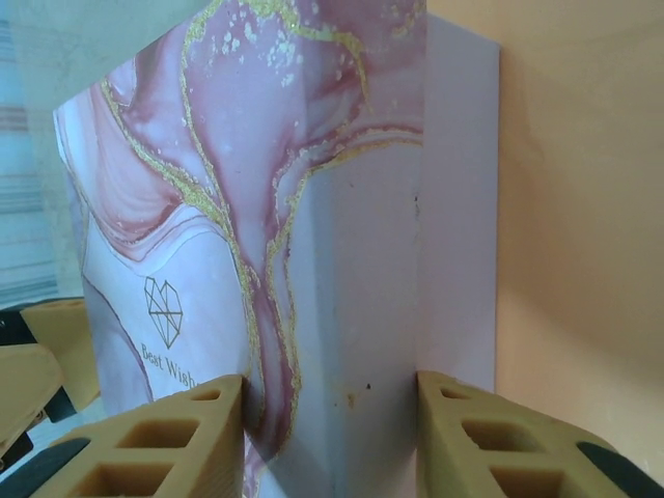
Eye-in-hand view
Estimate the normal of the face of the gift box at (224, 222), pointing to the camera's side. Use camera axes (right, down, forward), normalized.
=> (-0.69, 0.19, -0.70)
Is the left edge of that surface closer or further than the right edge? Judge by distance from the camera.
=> further
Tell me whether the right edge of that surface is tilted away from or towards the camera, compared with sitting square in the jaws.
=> towards the camera
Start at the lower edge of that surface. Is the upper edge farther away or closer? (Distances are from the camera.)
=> closer
